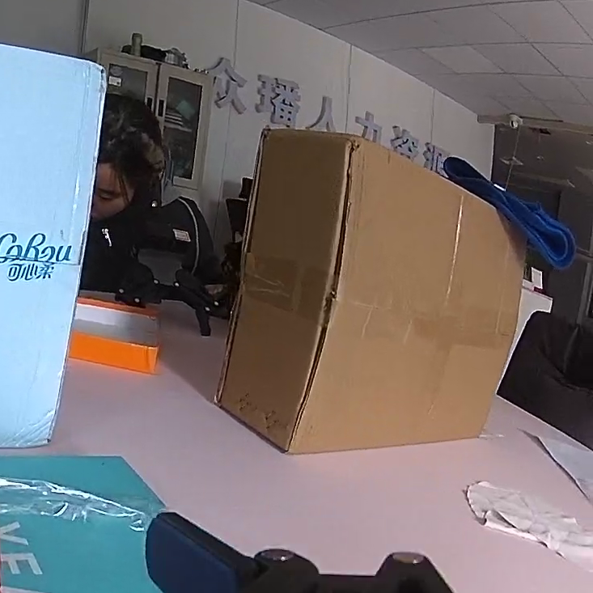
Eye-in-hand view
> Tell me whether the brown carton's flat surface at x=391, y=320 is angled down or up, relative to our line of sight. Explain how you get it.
Normal (right, down, forward): (0.68, 0.23, -0.70)
Result: Down
